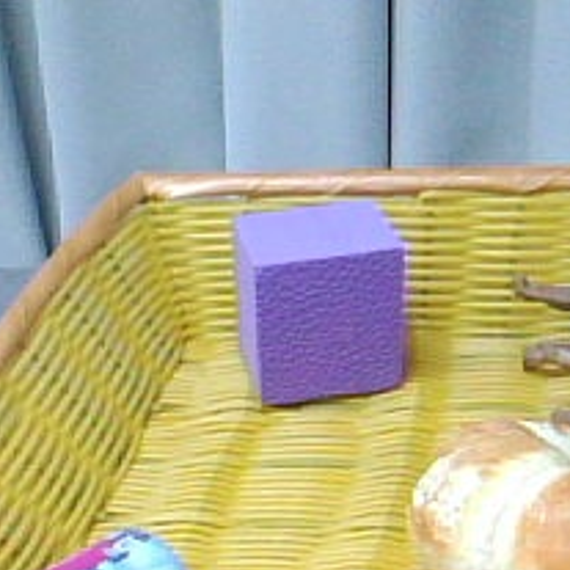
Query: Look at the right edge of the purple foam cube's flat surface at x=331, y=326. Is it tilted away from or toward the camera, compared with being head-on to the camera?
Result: Away from the camera
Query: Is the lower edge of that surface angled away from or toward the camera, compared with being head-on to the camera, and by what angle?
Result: 24 degrees away from the camera
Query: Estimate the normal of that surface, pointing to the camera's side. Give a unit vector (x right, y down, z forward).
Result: [0.21, 0.37, -0.91]
